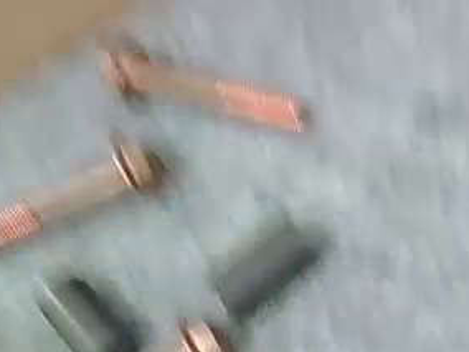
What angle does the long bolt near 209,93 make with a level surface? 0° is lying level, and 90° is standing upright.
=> 4 degrees
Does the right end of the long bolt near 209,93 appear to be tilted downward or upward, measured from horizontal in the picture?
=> downward
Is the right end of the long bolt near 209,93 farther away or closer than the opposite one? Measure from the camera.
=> closer
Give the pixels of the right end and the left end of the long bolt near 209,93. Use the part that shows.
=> 307,119 and 102,65
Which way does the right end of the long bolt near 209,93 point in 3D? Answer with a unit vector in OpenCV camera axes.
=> (0.88, 0.21, -0.43)
